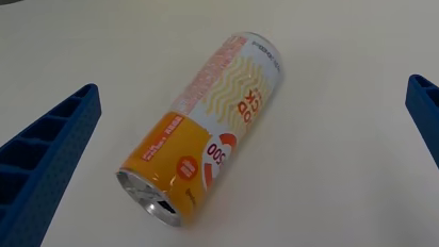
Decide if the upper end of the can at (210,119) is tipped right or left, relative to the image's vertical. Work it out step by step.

Ends: upper (265,39); lower (146,211)
Result: right

